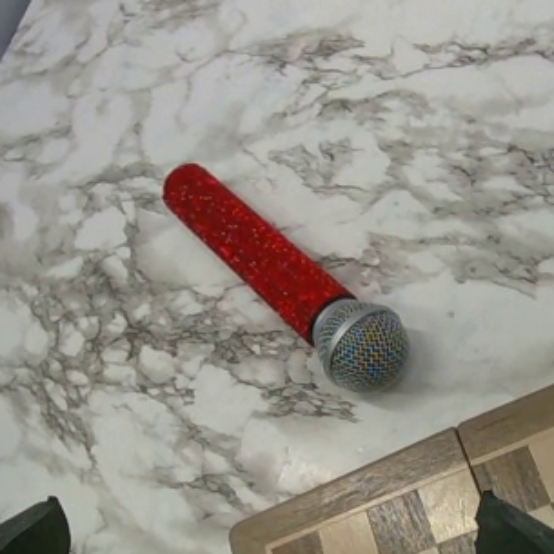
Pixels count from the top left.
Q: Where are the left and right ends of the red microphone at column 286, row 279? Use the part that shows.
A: column 169, row 174 and column 396, row 379
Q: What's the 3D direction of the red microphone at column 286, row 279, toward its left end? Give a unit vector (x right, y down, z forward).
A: (-0.53, -0.47, 0.71)
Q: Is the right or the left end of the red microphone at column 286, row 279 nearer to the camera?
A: the right end
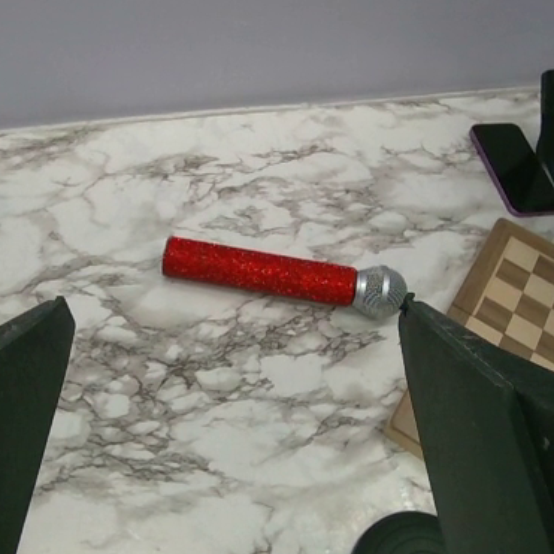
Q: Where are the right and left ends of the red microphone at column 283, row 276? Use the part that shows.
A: column 405, row 297 and column 163, row 255
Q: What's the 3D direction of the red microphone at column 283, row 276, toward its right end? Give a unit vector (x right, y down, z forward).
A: (0.99, 0.17, 0.00)
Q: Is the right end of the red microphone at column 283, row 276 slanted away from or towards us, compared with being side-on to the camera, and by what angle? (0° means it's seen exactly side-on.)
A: 1 deg away from us
